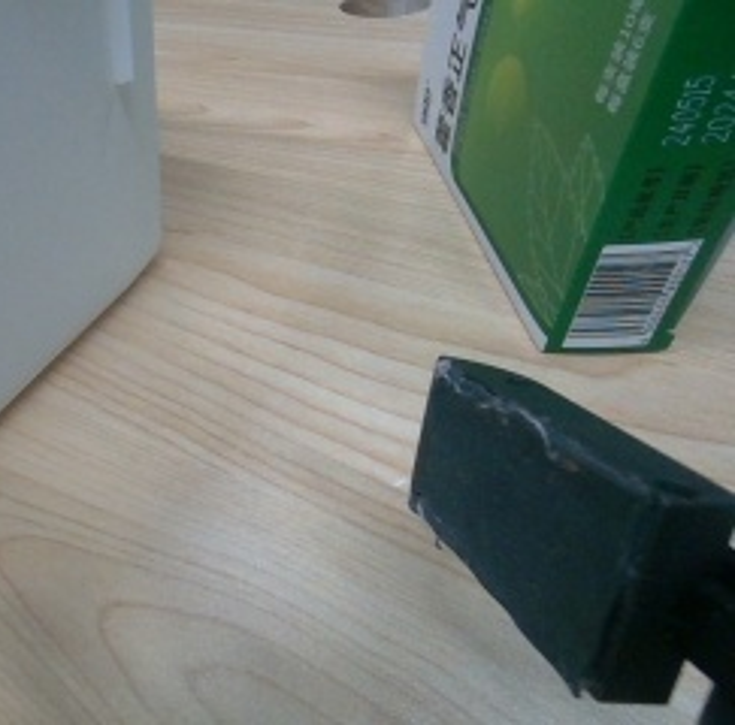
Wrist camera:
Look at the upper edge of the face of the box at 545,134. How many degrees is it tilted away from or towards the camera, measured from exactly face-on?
towards by 2 degrees

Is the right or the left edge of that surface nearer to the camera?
right

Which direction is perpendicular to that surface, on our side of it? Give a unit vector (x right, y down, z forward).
(-0.98, 0.05, -0.21)

